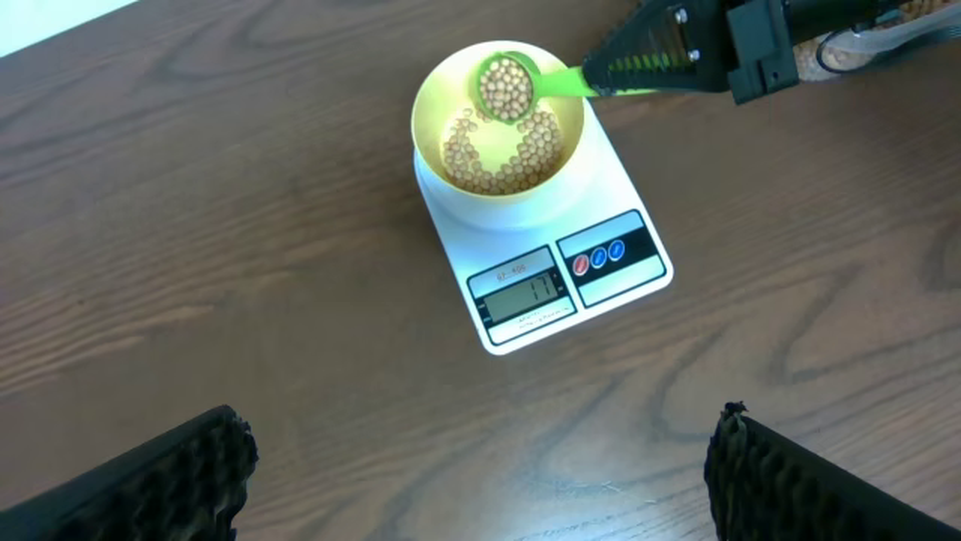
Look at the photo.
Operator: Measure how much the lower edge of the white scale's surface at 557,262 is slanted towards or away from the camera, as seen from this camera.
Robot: 10 degrees towards
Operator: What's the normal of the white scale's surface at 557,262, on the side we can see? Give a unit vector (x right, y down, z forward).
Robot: [-0.06, -0.16, -0.99]
